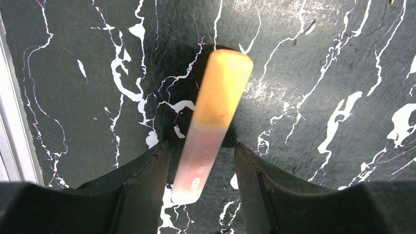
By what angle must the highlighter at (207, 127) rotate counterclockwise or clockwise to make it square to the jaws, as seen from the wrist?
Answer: Turn it 16 degrees counterclockwise.
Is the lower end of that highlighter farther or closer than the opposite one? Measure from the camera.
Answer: Farther.
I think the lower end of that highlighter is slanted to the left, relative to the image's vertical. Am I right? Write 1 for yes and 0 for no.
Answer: 1
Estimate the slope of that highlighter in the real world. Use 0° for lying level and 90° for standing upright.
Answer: 1 degree.
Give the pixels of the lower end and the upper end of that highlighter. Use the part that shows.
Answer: (181, 206) and (233, 50)
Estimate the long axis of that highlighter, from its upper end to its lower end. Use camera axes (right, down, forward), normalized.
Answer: (-0.27, 0.83, 0.48)
